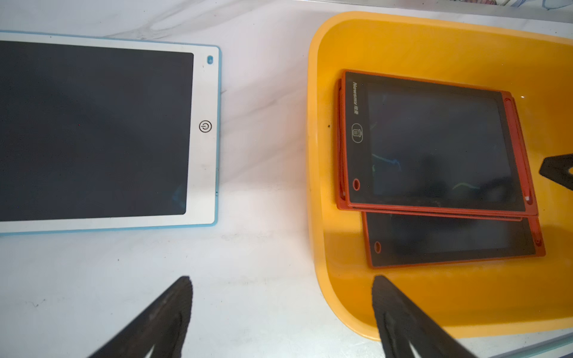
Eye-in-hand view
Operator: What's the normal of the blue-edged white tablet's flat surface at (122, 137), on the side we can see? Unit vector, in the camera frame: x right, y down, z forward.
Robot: [0.14, -0.16, -0.98]
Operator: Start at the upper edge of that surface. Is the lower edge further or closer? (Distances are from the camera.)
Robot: closer
